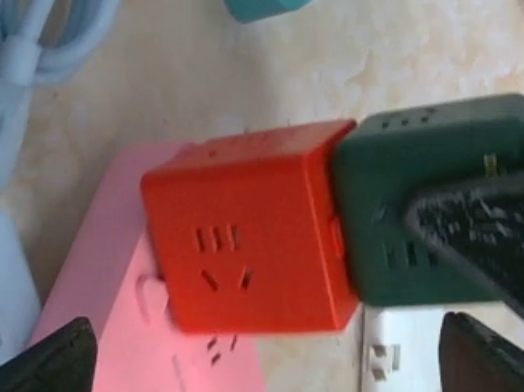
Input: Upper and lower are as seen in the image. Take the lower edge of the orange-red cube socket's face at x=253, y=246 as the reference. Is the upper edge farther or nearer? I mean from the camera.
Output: Nearer.
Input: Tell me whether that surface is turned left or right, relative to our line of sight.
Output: Left.
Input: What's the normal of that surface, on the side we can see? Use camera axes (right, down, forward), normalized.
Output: x=-0.40, y=0.23, z=-0.89
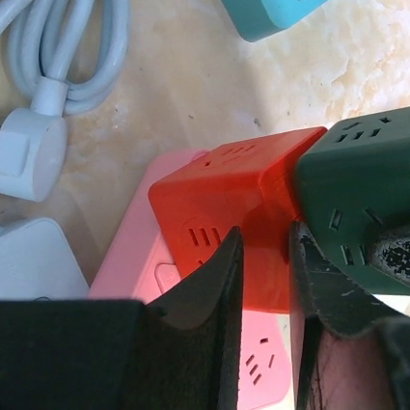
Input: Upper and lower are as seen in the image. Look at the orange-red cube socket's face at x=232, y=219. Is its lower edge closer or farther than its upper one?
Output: Farther.
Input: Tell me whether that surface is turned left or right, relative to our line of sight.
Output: Left.
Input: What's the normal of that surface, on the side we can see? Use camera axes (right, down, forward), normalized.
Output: x=-0.60, y=0.35, z=-0.72
